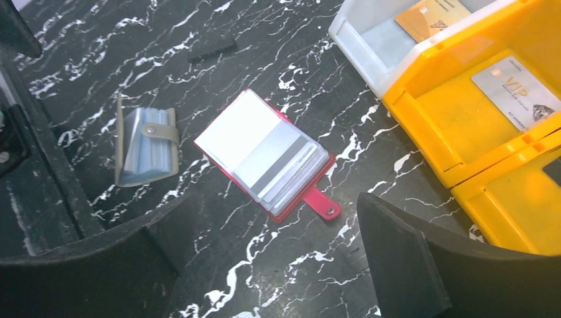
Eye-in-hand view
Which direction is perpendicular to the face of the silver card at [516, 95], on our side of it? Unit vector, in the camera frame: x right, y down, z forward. (-0.21, -0.31, -0.93)
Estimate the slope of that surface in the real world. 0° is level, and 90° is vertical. 1°
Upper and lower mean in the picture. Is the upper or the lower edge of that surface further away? upper
